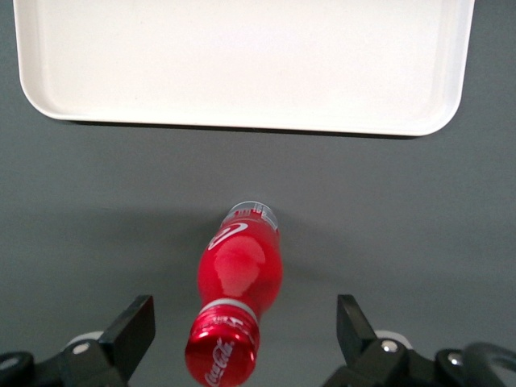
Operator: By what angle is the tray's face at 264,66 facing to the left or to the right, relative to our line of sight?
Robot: 0°
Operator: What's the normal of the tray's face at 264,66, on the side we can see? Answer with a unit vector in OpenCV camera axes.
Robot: (-0.02, 0.17, -0.99)
